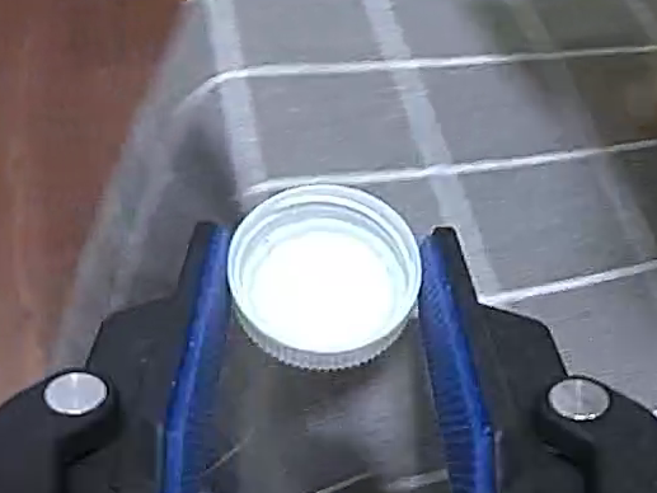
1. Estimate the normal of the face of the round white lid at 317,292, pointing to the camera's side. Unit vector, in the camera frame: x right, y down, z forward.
x=0.00, y=-0.40, z=-0.92
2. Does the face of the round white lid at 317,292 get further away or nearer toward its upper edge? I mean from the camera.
further away
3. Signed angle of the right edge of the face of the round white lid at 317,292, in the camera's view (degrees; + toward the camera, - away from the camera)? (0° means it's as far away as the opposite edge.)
1
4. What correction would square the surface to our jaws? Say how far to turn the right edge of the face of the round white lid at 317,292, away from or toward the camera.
turn it 1 deg away from the camera
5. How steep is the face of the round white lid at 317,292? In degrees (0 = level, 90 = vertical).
11 deg
